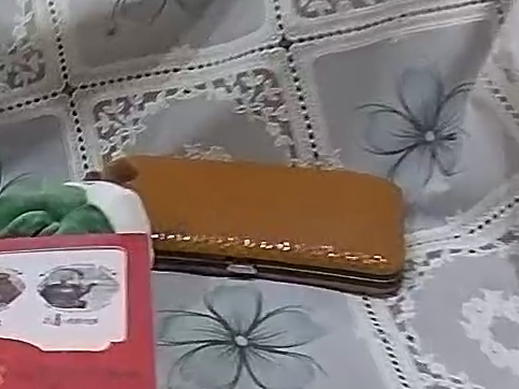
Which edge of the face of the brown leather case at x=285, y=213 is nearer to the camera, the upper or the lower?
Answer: Lower.
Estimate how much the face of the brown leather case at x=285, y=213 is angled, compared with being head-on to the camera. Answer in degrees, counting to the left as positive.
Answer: -4
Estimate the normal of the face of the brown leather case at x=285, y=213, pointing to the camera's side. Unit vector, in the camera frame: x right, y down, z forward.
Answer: x=0.02, y=-0.80, z=-0.60
